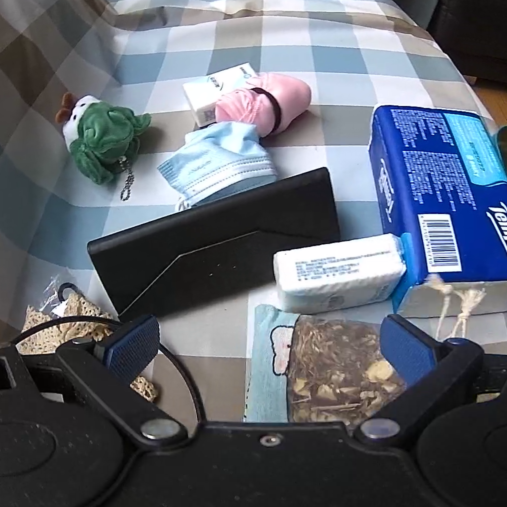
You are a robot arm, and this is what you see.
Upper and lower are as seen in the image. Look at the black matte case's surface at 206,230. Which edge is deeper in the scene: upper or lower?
Lower.

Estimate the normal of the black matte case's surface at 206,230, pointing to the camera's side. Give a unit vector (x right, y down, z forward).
[0.20, 0.35, -0.92]

